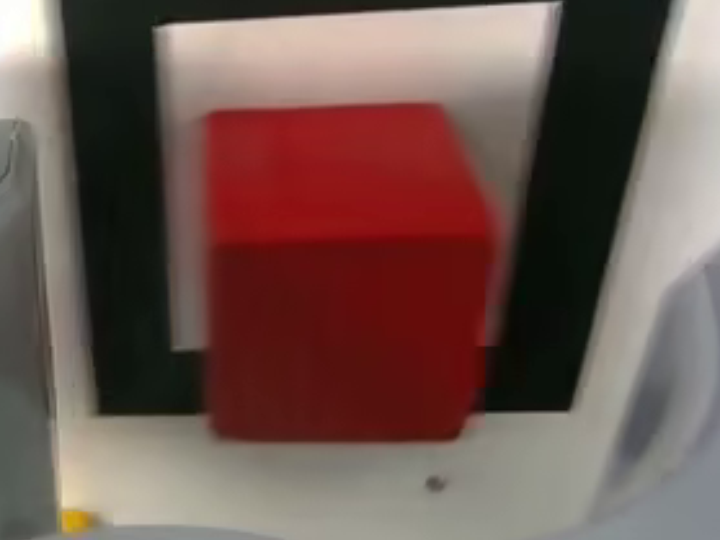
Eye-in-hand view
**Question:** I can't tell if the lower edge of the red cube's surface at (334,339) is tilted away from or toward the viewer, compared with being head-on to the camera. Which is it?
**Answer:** Away from the viewer

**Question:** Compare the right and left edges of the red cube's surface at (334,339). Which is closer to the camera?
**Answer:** The left edge

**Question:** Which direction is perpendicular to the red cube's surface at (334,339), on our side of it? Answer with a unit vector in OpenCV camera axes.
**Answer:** x=0.17, y=0.58, z=-0.79

